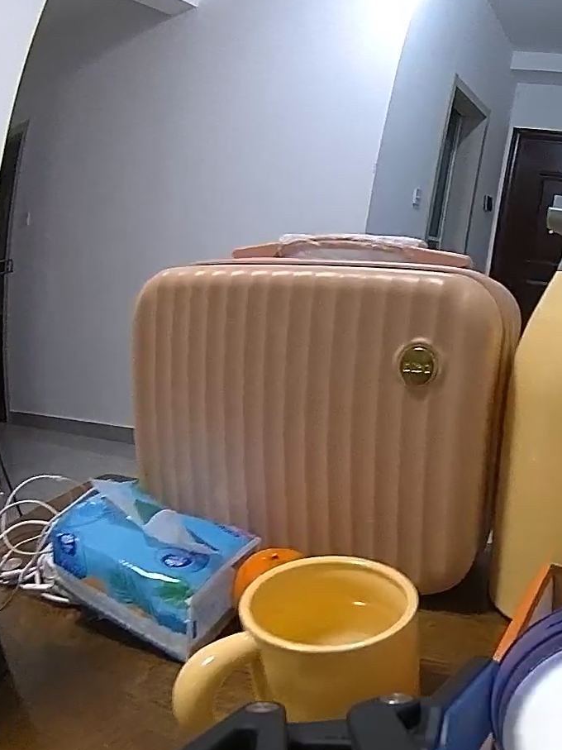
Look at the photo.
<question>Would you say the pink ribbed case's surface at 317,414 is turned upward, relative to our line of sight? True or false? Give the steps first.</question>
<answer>Normal (right, down, forward): [-0.48, 0.15, -0.86]
Result: False.</answer>
